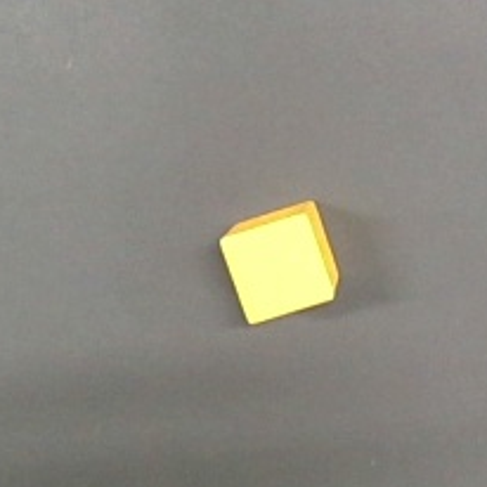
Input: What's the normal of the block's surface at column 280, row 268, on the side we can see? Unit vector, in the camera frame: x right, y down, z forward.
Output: (-0.11, 0.14, -0.98)
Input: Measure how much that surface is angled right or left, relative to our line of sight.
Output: Left by 4 degrees.
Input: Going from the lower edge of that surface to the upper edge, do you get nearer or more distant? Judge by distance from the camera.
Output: Nearer.
